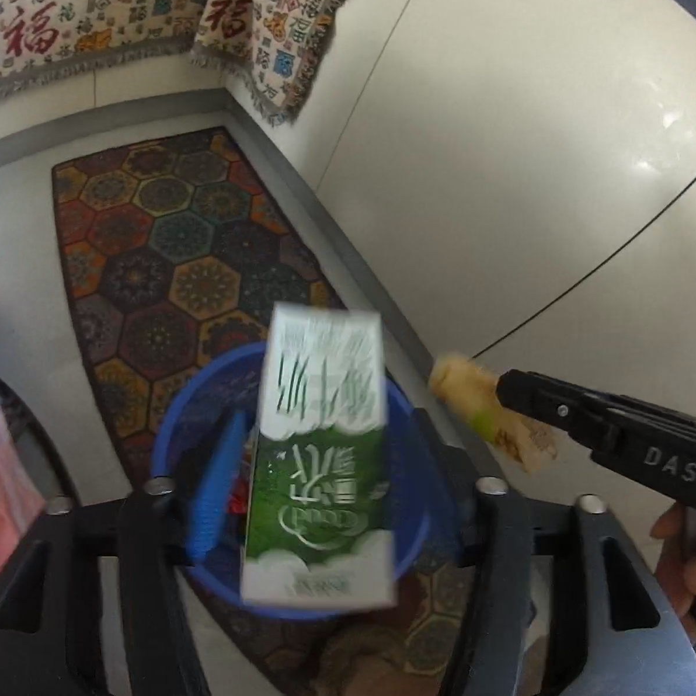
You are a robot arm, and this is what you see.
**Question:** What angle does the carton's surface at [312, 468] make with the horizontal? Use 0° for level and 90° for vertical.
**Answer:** 19 deg

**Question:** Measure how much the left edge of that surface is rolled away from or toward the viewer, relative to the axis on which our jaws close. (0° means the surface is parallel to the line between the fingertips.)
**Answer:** 1 deg away

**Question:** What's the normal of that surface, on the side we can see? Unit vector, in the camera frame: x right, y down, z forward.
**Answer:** x=0.05, y=-0.41, z=-0.91

